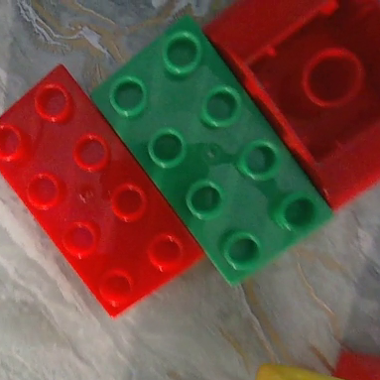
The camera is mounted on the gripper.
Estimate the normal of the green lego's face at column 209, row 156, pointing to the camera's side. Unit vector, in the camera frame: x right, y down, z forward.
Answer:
x=0.09, y=0.01, z=-1.00
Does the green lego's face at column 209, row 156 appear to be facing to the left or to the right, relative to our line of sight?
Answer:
to the right
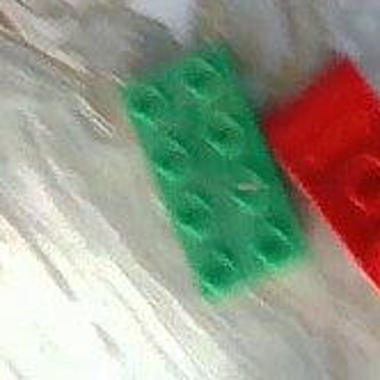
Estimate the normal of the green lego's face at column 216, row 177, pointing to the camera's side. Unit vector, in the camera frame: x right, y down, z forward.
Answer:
x=-0.15, y=0.18, z=-0.97
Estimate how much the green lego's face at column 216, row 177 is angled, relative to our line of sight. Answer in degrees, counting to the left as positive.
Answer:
7
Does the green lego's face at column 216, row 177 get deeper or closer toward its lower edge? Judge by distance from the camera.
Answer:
deeper
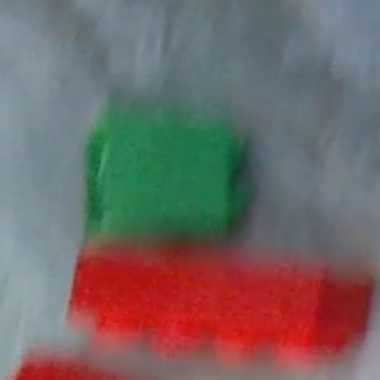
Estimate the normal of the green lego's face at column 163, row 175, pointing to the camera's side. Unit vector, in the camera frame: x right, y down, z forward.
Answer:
x=0.24, y=-0.16, z=-0.96
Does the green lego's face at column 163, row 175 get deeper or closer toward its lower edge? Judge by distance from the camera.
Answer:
closer
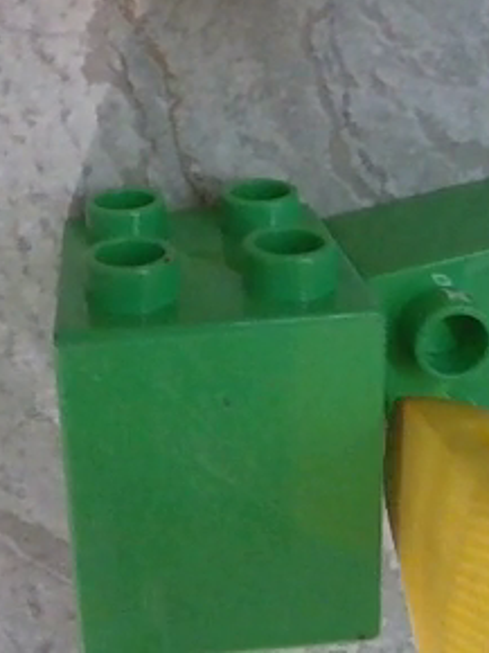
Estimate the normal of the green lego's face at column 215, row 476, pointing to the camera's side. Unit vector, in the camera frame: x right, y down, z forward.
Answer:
x=0.14, y=0.45, z=-0.88
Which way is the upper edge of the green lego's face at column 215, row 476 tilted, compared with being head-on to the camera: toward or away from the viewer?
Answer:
toward the viewer
